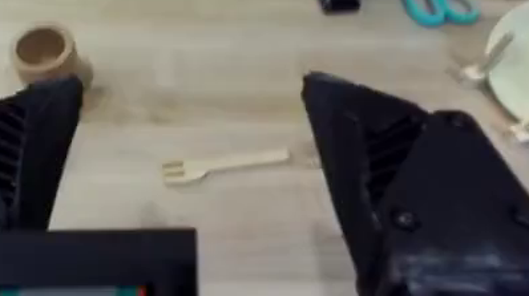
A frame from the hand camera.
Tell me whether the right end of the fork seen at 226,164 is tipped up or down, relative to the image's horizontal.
up
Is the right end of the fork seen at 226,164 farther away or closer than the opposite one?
farther away
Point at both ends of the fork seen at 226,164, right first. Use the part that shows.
290,153 and 162,175
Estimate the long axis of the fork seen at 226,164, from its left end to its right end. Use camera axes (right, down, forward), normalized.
[0.96, -0.18, 0.23]
